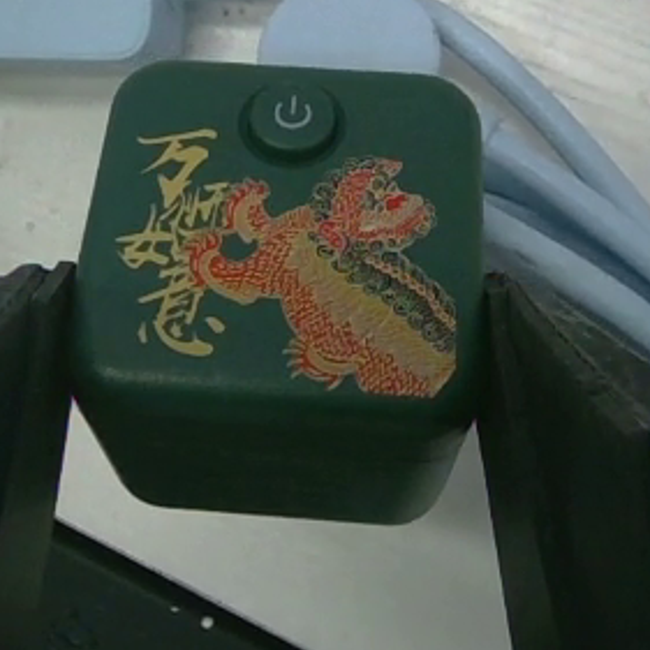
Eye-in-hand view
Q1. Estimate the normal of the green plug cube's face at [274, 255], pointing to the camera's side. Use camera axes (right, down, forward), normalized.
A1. x=0.01, y=-0.42, z=-0.91

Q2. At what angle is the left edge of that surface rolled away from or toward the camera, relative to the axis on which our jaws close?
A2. Away by 1 degree

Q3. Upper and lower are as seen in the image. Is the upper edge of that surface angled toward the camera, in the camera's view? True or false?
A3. False

